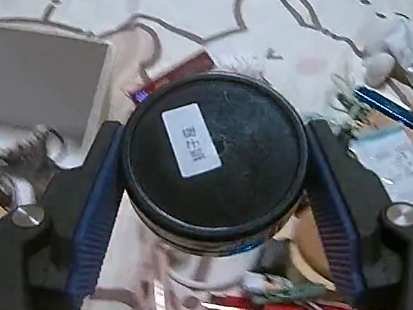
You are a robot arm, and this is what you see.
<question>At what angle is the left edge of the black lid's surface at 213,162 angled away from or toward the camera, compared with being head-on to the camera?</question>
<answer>Away by 2 deg</answer>
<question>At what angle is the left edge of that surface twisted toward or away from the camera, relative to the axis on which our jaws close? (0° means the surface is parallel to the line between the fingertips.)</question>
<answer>Away by 3 deg</answer>
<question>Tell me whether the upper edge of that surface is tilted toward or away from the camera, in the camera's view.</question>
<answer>Away</answer>
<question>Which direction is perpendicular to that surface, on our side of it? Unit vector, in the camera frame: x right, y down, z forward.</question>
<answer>(-0.04, -0.39, -0.92)</answer>
